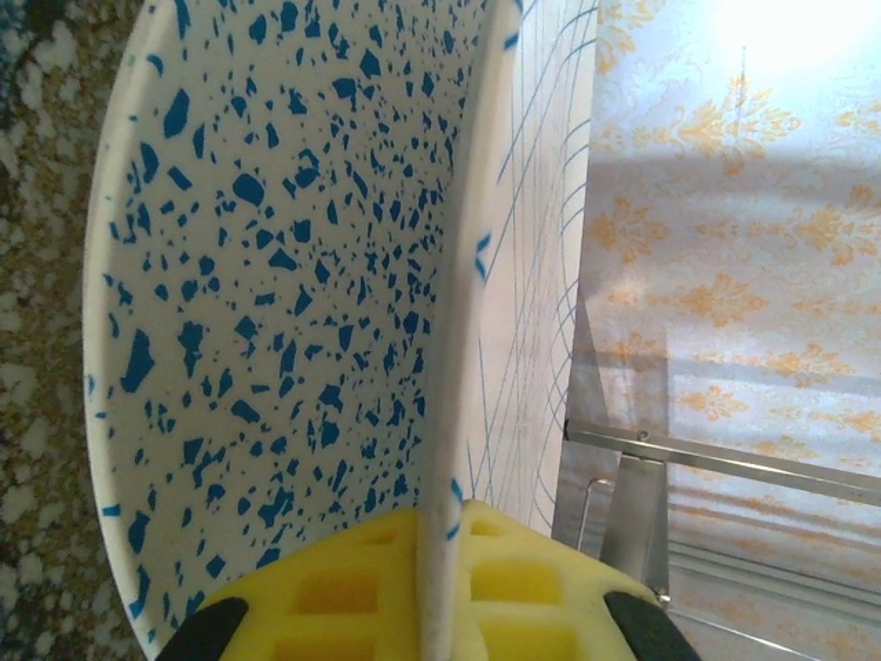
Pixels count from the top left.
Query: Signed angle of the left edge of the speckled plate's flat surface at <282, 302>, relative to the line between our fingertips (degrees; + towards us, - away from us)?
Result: 66
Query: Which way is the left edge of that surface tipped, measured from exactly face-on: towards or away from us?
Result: Towards.
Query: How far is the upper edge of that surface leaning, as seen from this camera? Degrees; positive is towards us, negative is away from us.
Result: 9
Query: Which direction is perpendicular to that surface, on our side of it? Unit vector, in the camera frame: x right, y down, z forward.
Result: x=0.91, y=0.13, z=-0.39
